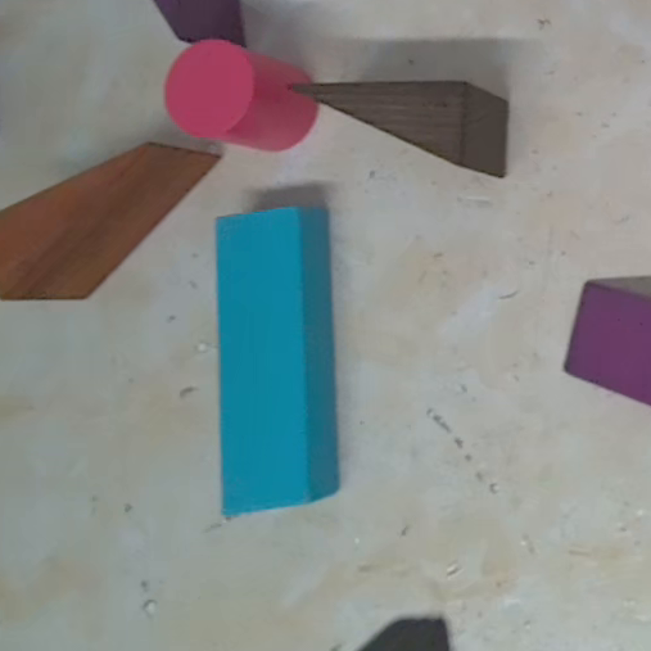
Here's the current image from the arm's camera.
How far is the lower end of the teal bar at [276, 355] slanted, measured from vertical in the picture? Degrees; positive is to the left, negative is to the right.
-2
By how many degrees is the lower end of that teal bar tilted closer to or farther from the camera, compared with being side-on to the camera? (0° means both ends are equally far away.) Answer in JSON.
{"direction": "closer", "degrees": 1}
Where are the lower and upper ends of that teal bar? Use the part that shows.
[282, 508] and [271, 209]
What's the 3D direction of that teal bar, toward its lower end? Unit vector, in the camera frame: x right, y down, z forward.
x=0.09, y=1.00, z=-0.04
